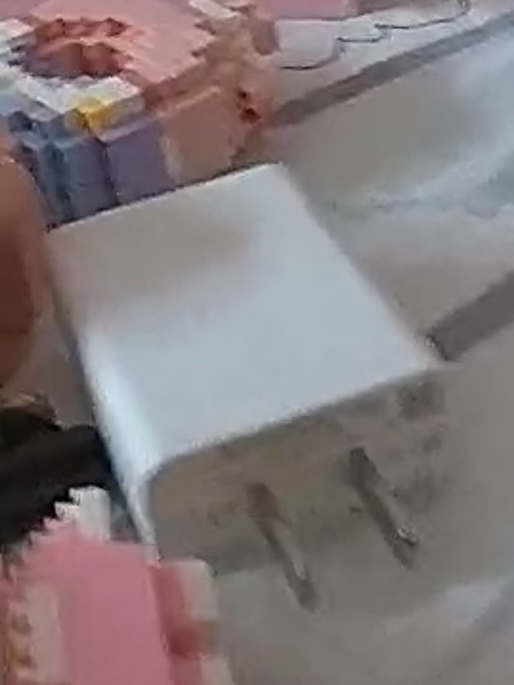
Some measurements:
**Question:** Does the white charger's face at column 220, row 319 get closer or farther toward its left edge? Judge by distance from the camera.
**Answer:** Farther

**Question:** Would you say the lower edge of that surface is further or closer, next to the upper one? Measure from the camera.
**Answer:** Closer

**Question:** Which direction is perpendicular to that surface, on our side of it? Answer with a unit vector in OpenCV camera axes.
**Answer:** [-0.08, -0.74, -0.67]

